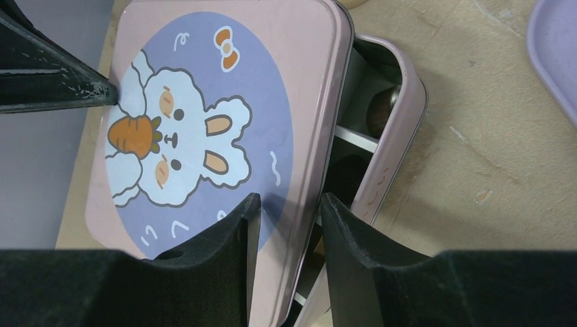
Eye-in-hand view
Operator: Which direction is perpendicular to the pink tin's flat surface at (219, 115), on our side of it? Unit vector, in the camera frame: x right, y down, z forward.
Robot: x=-0.53, y=0.01, z=-0.85
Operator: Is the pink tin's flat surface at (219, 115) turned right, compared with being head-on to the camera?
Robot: nope
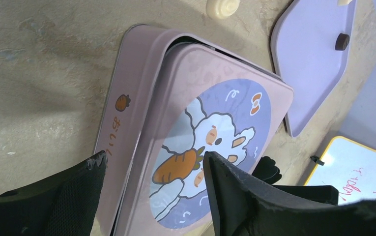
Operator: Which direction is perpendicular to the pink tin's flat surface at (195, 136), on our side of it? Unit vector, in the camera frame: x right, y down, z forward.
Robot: x=0.65, y=0.38, z=-0.66
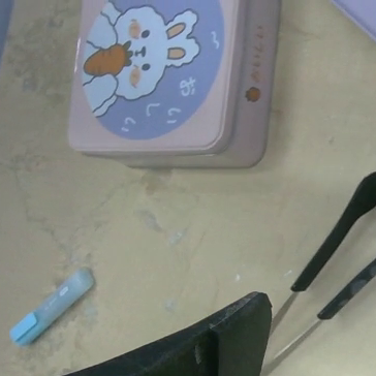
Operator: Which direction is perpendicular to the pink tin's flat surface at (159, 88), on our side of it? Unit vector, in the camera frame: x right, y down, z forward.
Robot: x=-0.67, y=-0.19, z=-0.72
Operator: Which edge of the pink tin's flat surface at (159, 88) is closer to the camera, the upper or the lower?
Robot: the lower edge
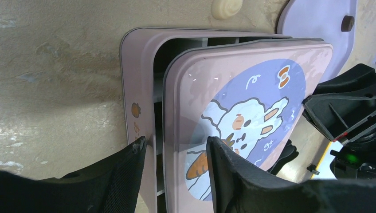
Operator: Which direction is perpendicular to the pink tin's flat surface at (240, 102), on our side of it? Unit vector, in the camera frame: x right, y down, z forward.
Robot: x=0.51, y=0.48, z=-0.72
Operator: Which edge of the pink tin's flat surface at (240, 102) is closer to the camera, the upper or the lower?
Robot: the upper edge
